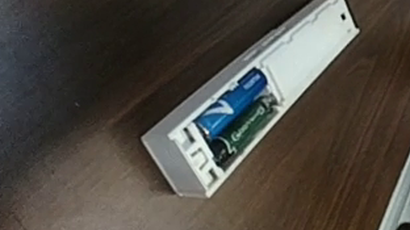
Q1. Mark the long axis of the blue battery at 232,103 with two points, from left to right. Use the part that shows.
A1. 202,132 and 263,75

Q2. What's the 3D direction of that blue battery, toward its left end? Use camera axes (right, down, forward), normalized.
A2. x=-0.64, y=0.56, z=-0.53

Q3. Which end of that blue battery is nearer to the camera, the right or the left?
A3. Left

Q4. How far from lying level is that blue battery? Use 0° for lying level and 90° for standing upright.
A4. 2 degrees

